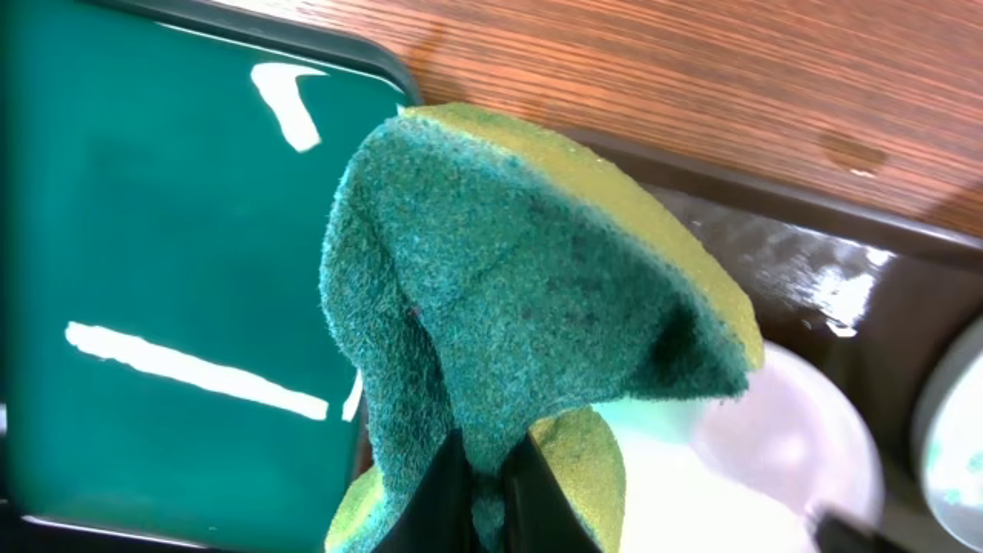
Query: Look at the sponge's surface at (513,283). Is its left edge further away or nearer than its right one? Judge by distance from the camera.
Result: Further away
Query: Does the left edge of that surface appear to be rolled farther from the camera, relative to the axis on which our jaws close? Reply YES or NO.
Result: YES
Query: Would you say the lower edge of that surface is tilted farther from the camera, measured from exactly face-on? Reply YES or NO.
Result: YES
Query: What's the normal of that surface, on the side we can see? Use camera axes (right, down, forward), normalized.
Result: [-0.21, 0.19, -0.96]
